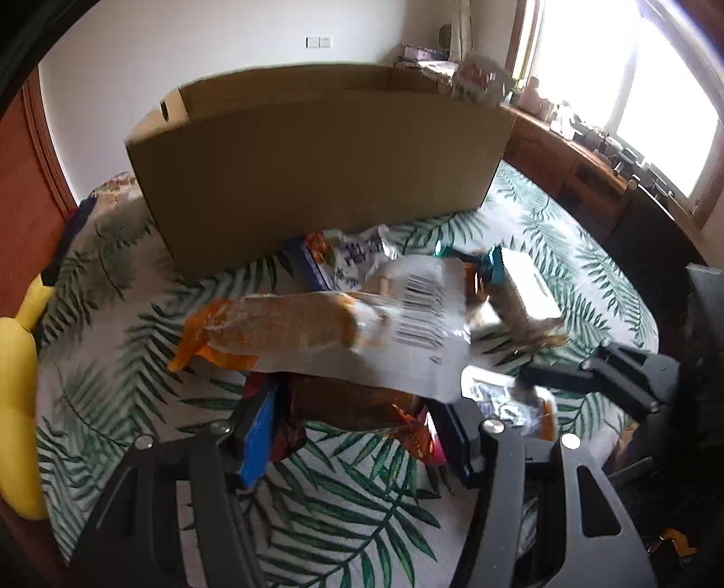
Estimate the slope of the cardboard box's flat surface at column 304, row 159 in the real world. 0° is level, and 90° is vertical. 87 deg
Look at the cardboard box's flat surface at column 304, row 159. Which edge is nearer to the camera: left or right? left
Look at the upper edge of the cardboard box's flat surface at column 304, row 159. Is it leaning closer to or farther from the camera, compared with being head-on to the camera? closer
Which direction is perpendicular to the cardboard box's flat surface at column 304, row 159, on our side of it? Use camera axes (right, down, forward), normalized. [0.44, 0.76, -0.47]
